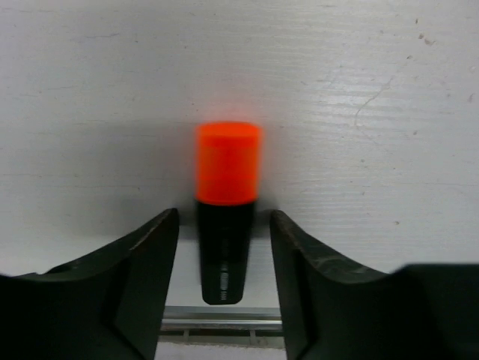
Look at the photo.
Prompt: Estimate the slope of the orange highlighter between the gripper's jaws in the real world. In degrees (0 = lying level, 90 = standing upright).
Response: 4°

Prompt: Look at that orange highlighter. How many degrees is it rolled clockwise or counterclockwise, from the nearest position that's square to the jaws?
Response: 4° clockwise

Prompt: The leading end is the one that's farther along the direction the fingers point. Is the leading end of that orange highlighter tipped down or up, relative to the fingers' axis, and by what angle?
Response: 66° up

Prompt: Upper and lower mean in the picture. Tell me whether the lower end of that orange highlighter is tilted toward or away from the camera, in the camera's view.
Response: away

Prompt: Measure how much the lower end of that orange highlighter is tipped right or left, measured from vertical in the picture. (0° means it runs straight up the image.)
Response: 3° left

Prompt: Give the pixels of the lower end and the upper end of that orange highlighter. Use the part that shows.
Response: x=220, y=304 and x=231, y=121

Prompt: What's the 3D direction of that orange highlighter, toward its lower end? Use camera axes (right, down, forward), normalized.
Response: [-0.07, 0.89, 0.44]

